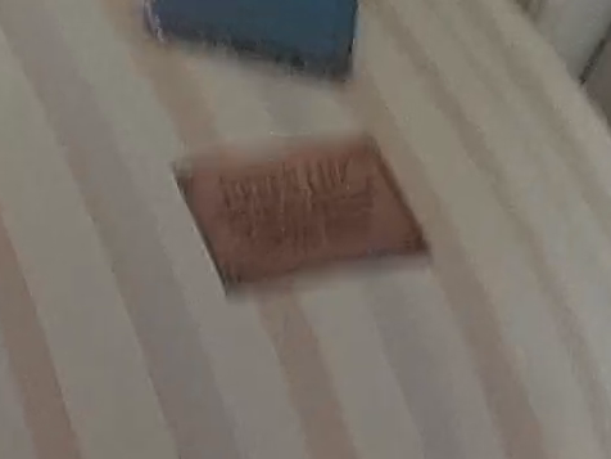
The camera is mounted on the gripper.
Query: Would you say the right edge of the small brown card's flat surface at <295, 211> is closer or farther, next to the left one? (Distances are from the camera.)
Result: farther
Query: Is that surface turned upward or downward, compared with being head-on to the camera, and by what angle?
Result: 32° upward
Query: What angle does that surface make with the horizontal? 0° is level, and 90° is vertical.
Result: 0°
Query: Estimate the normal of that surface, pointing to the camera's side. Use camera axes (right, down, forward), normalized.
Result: (0.19, -0.51, -0.84)
